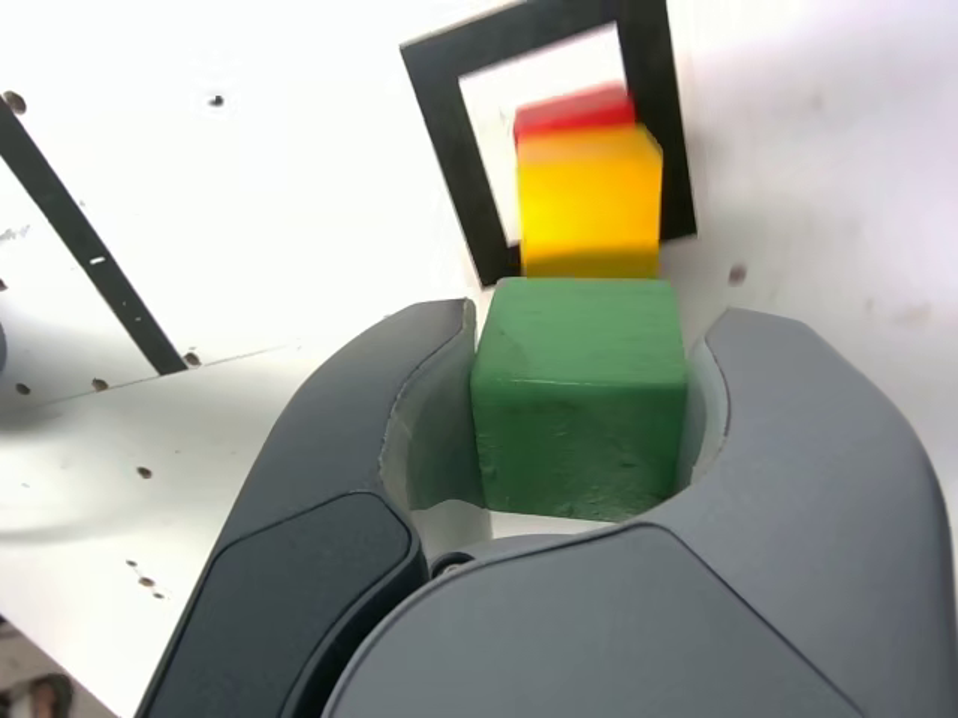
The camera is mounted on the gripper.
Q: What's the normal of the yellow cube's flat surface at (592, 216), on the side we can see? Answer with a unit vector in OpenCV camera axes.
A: x=-0.13, y=0.47, z=-0.87
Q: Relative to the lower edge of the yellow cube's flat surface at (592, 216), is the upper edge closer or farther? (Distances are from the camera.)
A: Closer.
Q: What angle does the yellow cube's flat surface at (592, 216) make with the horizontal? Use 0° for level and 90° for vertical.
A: 4 degrees.
